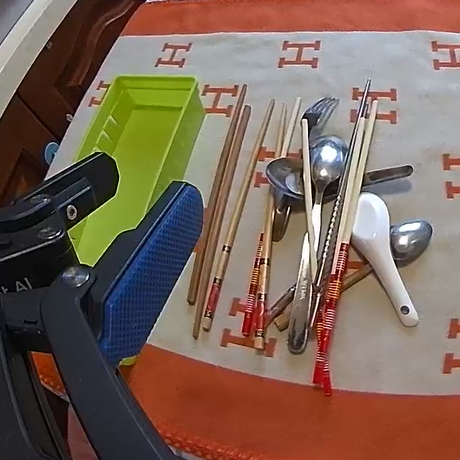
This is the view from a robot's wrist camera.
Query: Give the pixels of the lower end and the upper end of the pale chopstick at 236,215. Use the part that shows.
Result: 204,330 and 273,100
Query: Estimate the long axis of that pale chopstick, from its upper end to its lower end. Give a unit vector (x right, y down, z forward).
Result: [-0.29, 0.92, -0.26]
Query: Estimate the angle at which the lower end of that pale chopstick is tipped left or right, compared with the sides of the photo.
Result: 17° left
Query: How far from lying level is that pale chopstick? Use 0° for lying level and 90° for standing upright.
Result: 0°
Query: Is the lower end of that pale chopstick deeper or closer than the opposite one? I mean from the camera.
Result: Closer
